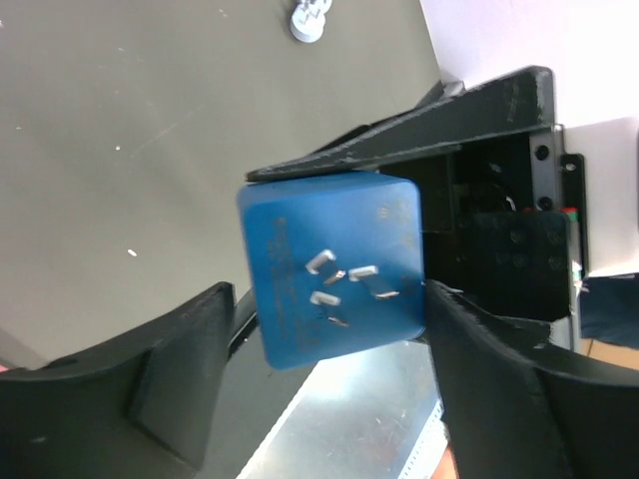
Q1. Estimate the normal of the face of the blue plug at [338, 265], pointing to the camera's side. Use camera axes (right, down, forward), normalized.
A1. (0.26, 0.21, -0.94)

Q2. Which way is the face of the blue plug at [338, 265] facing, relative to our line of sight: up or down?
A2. Down.

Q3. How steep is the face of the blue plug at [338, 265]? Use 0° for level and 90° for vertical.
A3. 29°.

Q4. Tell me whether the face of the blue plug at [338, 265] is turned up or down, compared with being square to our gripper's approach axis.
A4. Up.

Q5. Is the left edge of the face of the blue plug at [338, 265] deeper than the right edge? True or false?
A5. False.

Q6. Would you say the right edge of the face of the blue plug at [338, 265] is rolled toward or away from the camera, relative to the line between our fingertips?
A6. Away.

